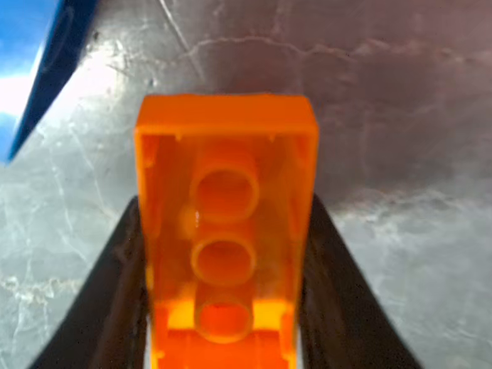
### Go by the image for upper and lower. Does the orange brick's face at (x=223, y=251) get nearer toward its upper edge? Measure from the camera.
yes

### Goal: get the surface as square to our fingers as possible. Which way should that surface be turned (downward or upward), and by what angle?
turn it down by 14 deg

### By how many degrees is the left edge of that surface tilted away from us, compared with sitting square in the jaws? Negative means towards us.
2

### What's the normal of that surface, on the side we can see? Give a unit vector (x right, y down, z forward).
(0.03, 0.60, -0.80)

